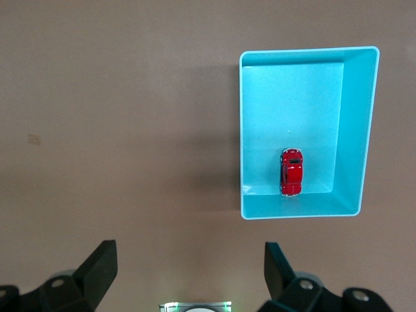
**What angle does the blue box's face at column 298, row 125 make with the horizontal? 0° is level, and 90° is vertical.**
0°

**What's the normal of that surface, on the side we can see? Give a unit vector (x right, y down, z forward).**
(-0.03, 0.24, -0.97)

